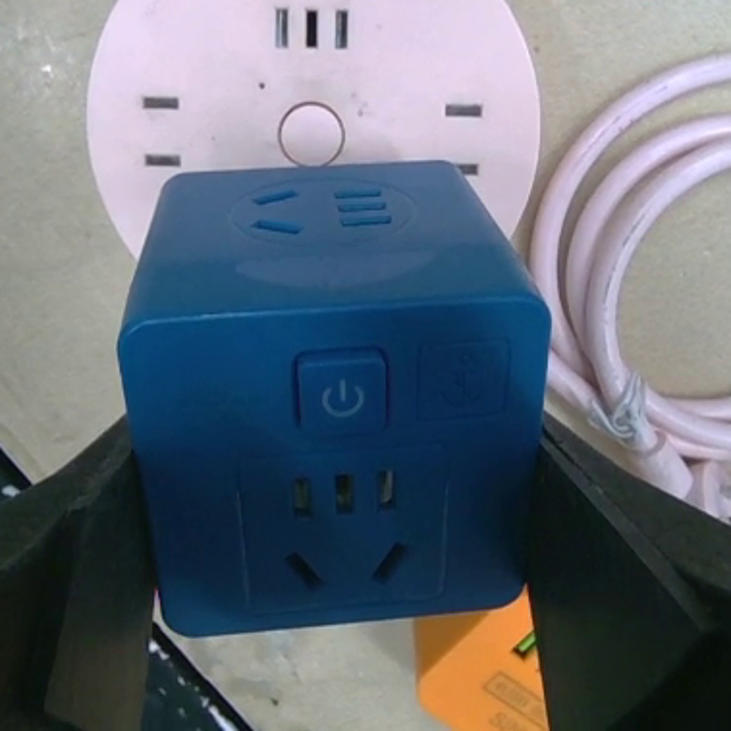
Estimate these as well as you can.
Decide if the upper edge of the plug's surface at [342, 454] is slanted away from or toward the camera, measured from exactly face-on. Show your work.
Normal (right, down, forward): (0.09, 0.46, -0.88)
Result: Toward.
